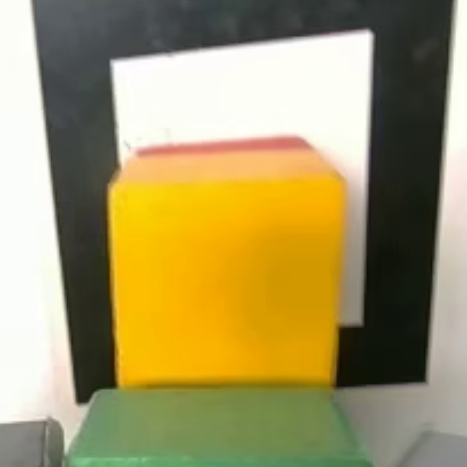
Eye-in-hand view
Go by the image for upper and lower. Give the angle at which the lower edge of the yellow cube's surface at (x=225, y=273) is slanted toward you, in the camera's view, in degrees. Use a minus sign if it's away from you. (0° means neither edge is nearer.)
0
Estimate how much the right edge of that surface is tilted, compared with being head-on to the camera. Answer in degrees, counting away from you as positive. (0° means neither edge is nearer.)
2
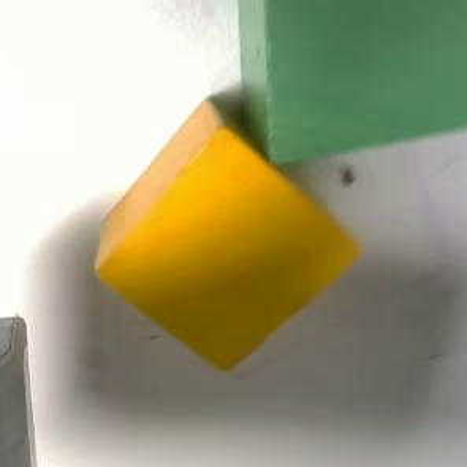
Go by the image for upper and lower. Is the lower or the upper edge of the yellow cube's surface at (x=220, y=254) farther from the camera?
the lower edge
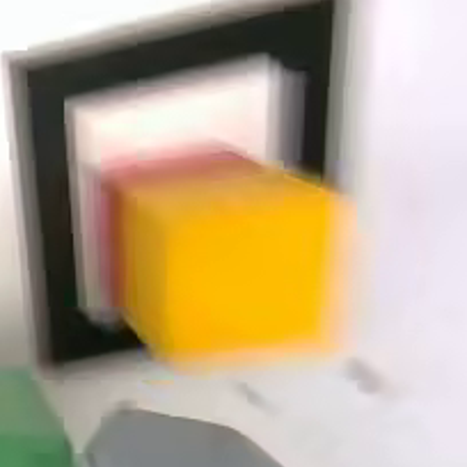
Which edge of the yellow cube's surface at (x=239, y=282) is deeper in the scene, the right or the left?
the right edge
